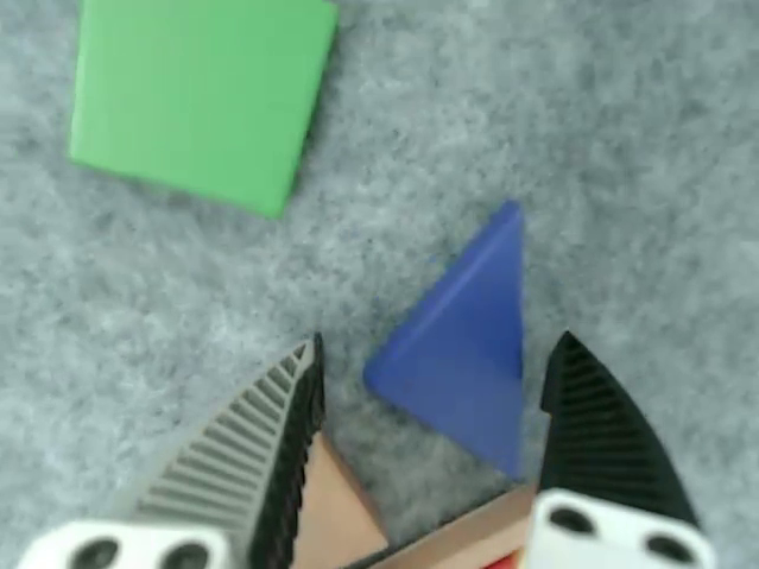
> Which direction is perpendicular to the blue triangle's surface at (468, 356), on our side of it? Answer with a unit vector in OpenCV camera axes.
[0.22, 0.33, -0.92]
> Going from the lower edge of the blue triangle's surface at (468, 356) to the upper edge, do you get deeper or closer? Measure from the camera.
closer
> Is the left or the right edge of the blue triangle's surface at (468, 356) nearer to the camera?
left
